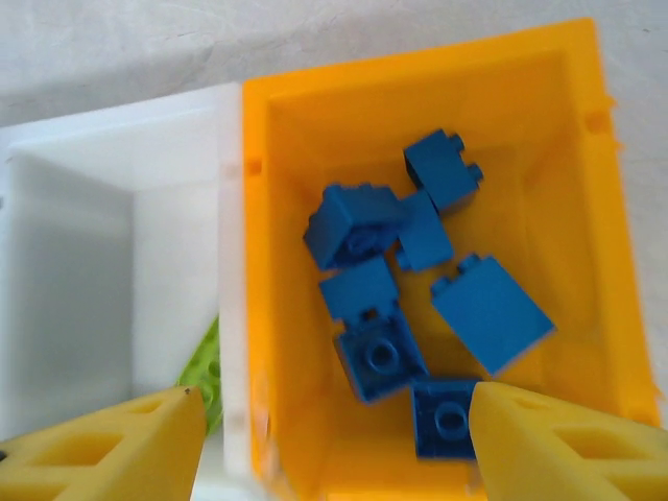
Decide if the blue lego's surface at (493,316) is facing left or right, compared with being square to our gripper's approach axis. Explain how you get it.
Normal (right, down, forward): [-0.21, -0.12, -0.97]
Fingers: [-0.01, -0.44, 0.90]
Result: Left
